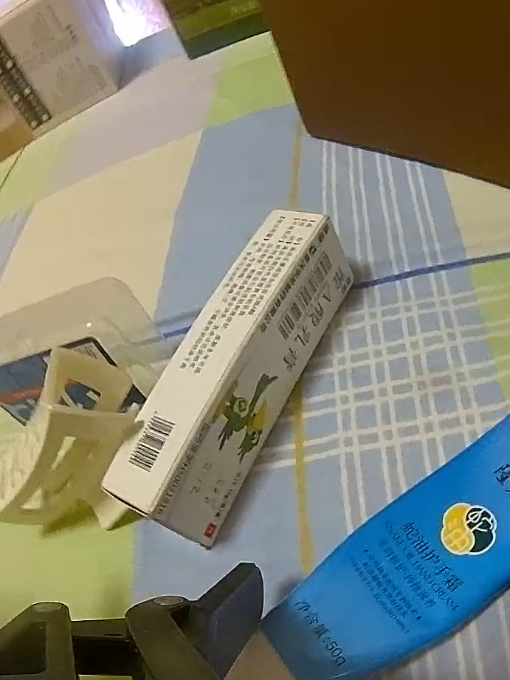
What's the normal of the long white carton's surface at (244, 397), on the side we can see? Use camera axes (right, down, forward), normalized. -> x=0.76, y=0.17, z=-0.63
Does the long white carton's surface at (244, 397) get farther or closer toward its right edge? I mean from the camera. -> farther
